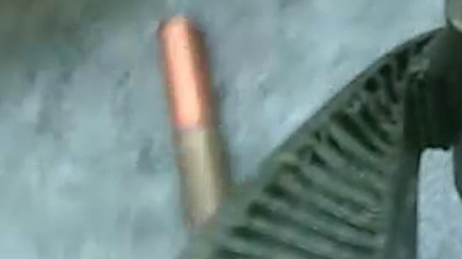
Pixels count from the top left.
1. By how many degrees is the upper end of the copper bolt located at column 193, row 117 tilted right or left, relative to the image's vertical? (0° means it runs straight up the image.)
Left by 10 degrees.
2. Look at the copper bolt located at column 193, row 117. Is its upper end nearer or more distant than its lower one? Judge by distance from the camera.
More distant.
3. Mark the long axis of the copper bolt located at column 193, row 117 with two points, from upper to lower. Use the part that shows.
column 175, row 16 and column 212, row 222
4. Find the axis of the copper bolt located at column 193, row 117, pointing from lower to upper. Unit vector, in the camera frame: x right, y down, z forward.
(-0.23, -0.94, 0.27)
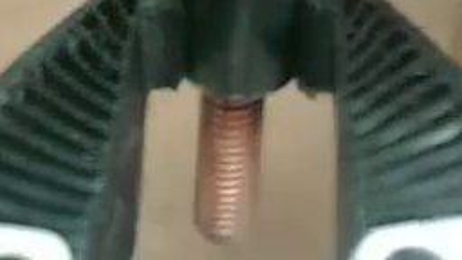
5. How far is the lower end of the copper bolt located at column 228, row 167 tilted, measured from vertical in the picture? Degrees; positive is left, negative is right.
4
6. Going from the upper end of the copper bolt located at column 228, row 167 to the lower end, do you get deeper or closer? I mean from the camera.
Deeper.
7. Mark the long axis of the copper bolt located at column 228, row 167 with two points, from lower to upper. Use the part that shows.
column 222, row 242 and column 233, row 96
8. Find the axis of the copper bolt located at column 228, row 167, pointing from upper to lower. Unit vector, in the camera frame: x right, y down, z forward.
(-0.06, 0.78, 0.63)
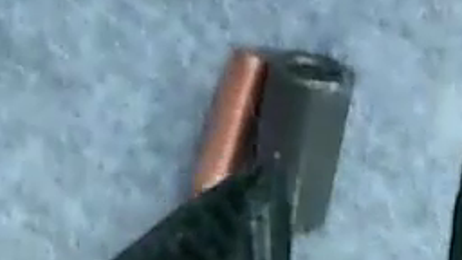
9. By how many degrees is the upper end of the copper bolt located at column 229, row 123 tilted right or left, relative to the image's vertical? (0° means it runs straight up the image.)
Right by 17 degrees.
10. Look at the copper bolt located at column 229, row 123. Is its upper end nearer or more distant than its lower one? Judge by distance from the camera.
Nearer.
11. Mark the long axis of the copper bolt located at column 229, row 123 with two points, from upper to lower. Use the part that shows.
column 251, row 50 and column 206, row 197
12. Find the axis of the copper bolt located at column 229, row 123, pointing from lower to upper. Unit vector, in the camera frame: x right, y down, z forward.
(0.26, -0.90, -0.34)
